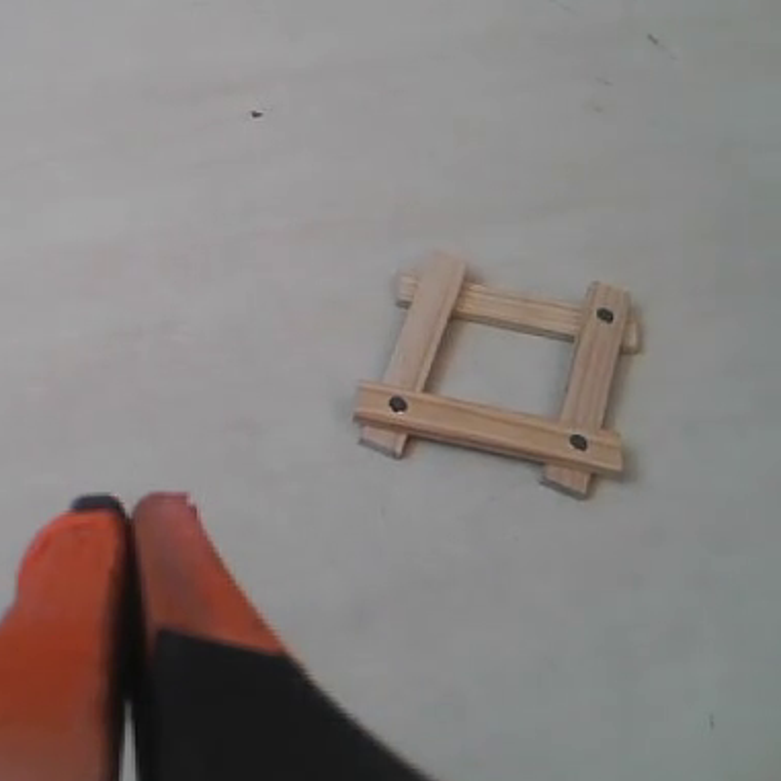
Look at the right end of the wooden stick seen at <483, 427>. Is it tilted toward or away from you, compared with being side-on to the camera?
Away

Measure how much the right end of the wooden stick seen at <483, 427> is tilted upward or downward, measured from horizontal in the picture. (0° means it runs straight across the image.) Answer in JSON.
{"direction": "down", "degrees": 12}

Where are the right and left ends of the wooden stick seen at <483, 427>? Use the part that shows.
<624, 456> and <356, 400>

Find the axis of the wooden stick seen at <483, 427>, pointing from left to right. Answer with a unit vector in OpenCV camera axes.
x=0.95, y=0.19, z=0.24

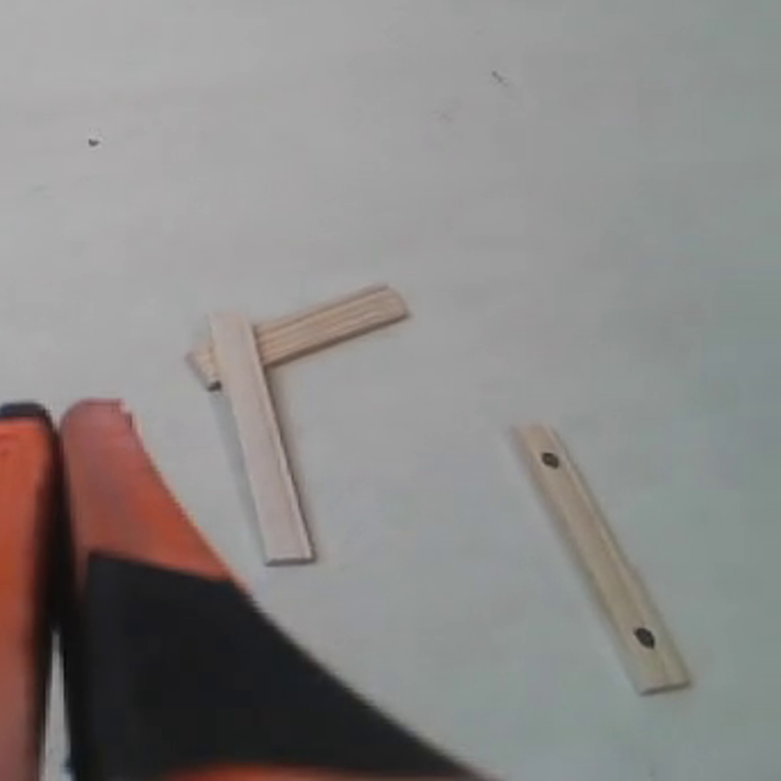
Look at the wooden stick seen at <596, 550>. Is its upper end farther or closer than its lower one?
Farther

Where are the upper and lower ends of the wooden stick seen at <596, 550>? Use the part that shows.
<528, 424> and <669, 689>

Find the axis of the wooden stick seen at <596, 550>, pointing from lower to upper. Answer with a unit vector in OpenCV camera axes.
x=-0.33, y=-0.81, z=0.49

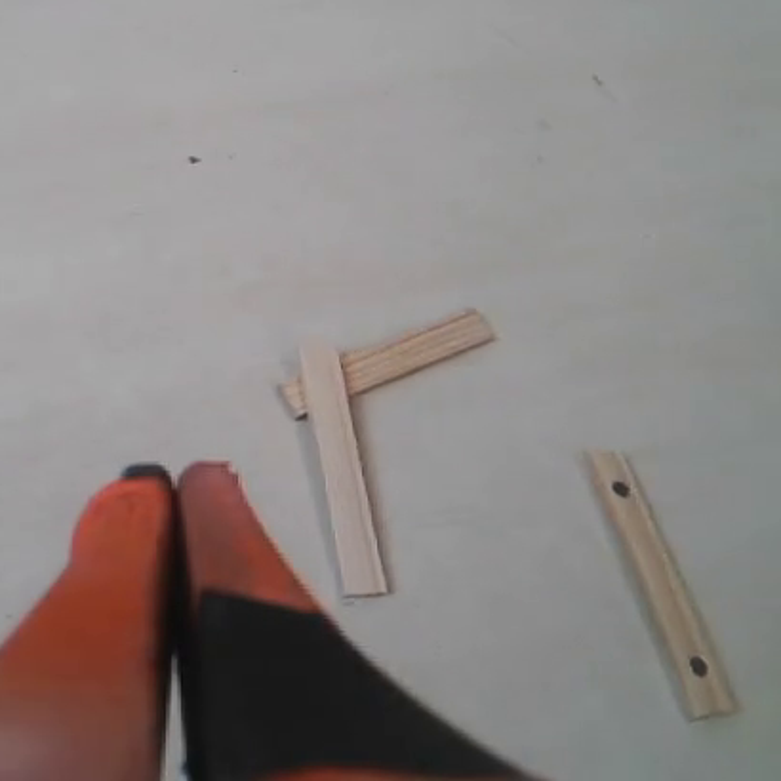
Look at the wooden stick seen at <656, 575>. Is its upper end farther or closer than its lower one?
Farther

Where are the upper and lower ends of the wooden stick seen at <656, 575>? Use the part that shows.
<600, 448> and <717, 715>

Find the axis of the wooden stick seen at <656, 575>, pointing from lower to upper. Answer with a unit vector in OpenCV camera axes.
x=-0.26, y=-0.88, z=0.40

